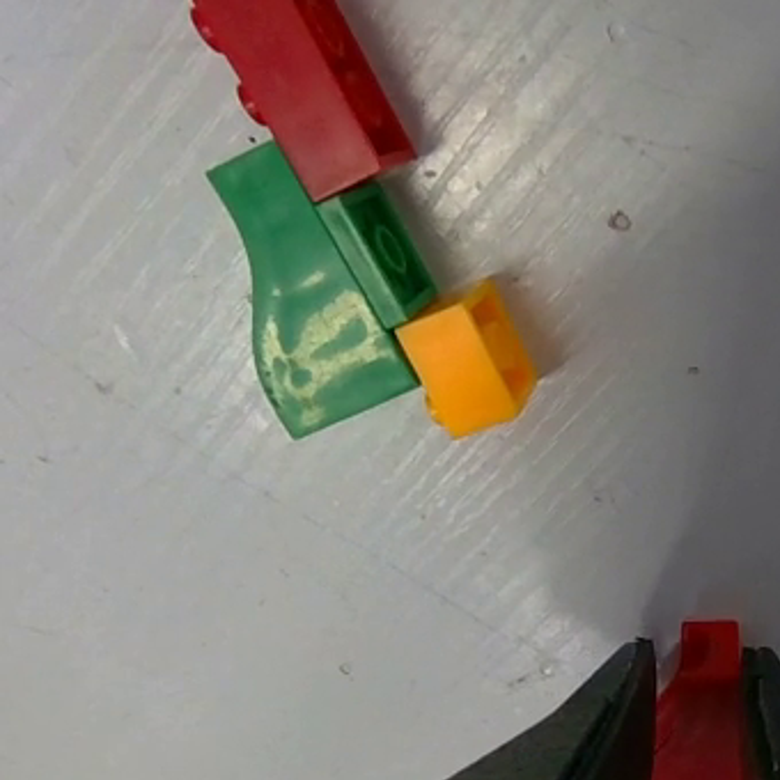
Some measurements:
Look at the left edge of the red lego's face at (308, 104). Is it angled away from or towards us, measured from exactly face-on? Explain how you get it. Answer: Normal (right, down, forward): (-0.31, 0.30, -0.90)
Result: Away from us
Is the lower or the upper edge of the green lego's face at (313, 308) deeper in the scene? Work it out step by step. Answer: Normal (right, down, forward): (-0.30, 0.29, -0.91)
Result: The lower edge
